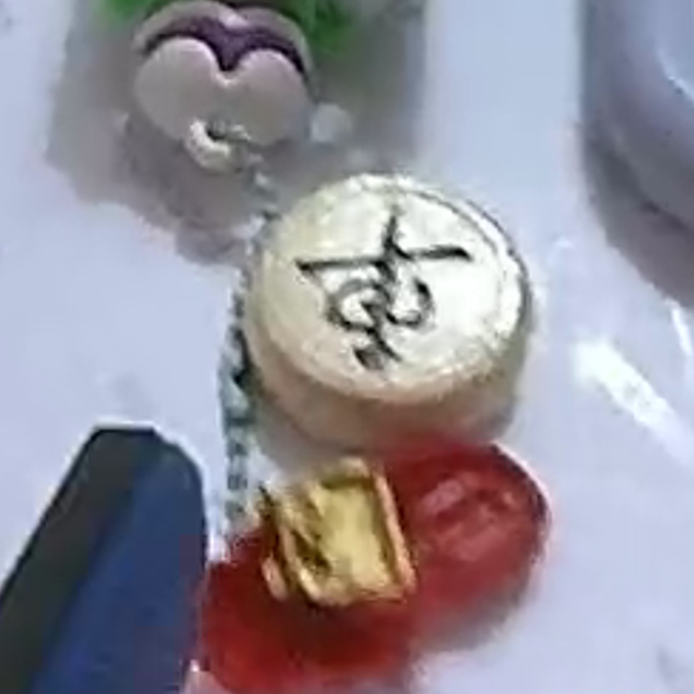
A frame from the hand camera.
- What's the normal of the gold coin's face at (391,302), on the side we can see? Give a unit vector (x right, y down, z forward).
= x=0.02, y=-0.47, z=-0.88
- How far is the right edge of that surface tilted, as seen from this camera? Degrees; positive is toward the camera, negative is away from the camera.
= -3
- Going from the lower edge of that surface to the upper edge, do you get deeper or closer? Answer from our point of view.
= Deeper
